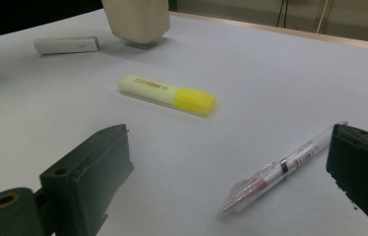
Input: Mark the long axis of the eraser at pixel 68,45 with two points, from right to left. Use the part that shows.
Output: 98,43 and 35,47
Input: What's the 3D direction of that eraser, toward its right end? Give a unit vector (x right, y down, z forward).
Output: [1.00, -0.09, 0.00]
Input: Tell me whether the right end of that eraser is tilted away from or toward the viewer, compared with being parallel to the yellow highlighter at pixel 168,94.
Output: away
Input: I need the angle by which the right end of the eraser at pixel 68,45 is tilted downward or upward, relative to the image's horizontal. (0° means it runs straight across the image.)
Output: 3 degrees up
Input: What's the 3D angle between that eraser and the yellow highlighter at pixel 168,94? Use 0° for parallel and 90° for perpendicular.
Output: 34 degrees
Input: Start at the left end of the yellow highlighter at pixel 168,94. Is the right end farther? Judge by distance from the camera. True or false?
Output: false
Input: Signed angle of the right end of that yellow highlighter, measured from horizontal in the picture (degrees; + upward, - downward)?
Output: -16
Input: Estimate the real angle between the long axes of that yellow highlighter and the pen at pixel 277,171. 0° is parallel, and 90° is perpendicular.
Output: 58 degrees
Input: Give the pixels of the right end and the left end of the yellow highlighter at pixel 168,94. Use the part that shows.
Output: 214,107 and 118,80
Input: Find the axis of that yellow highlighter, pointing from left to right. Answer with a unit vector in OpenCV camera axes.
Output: [0.86, 0.28, -0.42]
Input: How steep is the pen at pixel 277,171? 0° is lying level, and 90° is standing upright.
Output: 2 degrees
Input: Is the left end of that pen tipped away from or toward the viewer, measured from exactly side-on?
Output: toward
